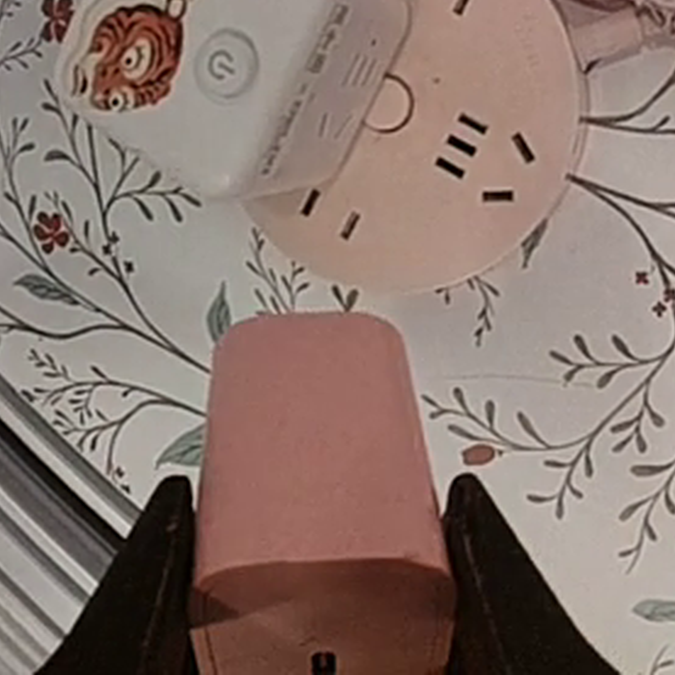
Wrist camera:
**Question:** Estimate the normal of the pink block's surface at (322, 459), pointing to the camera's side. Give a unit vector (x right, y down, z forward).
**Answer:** (0.01, -0.80, -0.61)

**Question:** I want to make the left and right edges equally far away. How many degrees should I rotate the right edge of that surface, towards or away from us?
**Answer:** 0 deg.

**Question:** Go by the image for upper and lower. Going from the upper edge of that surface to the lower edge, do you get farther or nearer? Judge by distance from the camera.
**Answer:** Nearer.

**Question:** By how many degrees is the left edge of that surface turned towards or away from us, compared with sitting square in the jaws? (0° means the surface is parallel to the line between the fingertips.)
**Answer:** Towards us by 1 deg.

